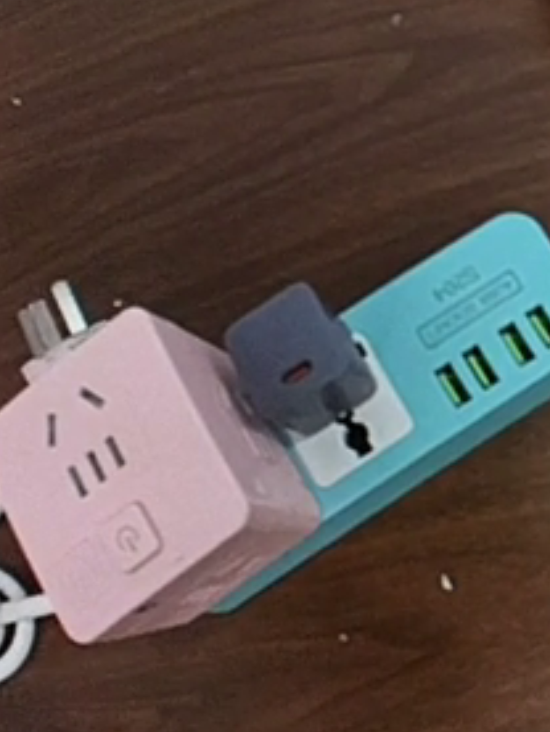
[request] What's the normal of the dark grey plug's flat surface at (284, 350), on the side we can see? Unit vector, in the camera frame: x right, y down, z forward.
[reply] [-0.32, -0.17, -0.93]
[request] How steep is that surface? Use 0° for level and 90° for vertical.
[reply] 3°
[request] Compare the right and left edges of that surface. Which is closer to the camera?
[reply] right
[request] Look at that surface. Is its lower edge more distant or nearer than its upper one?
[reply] nearer
